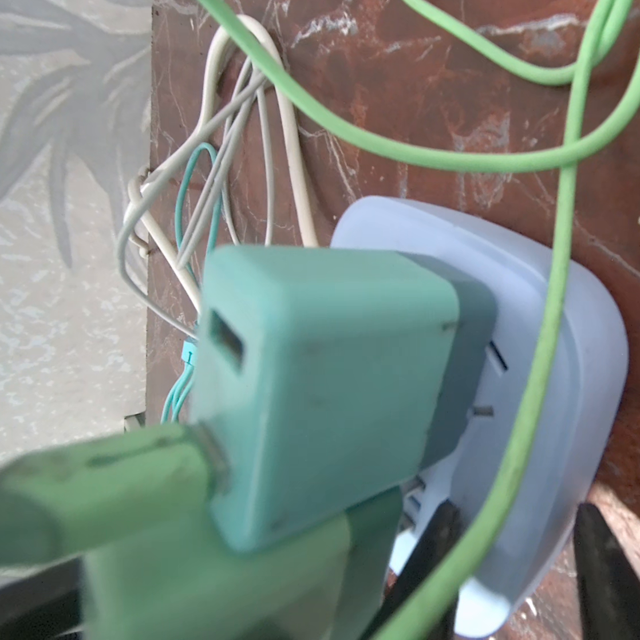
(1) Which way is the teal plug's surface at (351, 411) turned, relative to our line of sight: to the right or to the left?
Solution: To the right
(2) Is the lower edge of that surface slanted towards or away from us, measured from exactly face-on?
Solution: Away from us
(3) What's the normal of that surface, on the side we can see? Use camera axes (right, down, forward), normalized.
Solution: (0.40, 0.40, -0.82)
